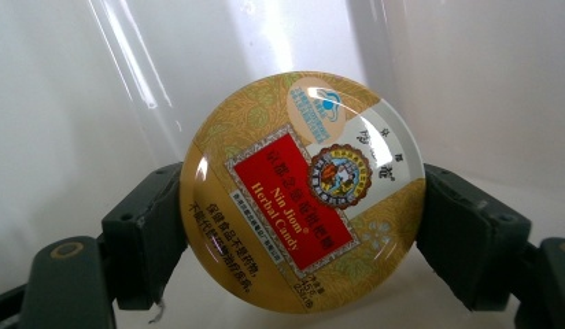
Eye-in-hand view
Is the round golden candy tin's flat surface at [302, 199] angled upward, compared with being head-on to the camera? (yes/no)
no
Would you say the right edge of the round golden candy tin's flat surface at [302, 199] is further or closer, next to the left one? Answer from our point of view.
further
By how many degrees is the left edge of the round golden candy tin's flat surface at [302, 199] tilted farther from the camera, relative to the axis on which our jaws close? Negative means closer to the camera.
-3
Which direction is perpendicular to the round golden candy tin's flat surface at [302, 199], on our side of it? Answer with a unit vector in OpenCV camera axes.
(0.08, 0.19, -0.98)
